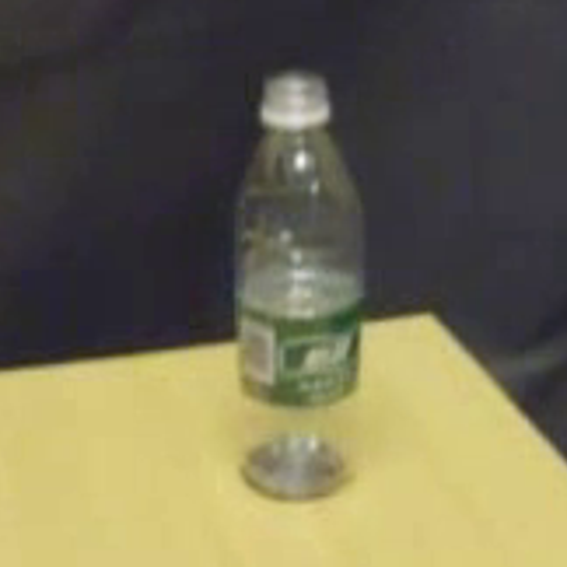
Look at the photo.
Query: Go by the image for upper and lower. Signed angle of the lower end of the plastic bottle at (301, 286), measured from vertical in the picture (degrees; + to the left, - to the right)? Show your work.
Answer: Ends: lower (299, 498); upper (290, 74)
Result: -1
